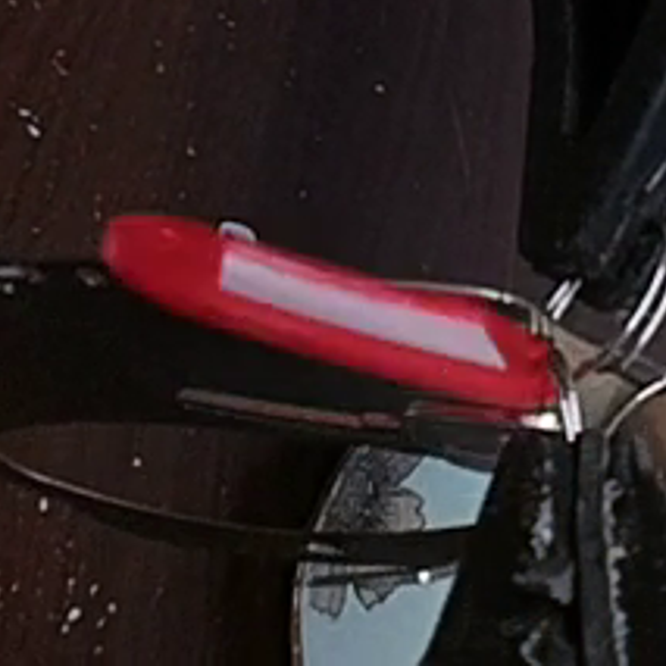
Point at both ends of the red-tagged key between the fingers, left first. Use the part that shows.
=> column 102, row 248 and column 563, row 377
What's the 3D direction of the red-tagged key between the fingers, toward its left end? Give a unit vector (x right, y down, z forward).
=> x=-0.95, y=-0.25, z=-0.20
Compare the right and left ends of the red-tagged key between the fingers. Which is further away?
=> The right end
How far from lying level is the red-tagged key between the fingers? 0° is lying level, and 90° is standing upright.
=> 31°
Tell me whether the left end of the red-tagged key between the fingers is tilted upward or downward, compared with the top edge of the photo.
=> Upward
